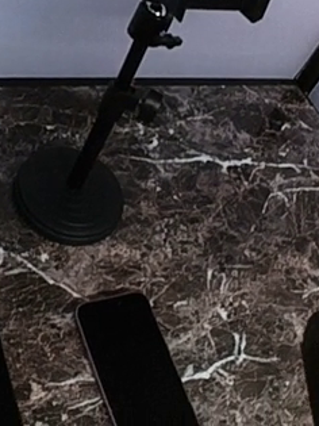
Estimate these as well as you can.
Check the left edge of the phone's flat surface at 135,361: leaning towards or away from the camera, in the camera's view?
towards the camera
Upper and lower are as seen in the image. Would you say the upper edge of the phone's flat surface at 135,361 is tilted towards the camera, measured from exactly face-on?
no
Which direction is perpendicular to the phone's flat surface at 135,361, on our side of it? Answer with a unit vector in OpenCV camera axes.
(0.36, -0.52, -0.77)
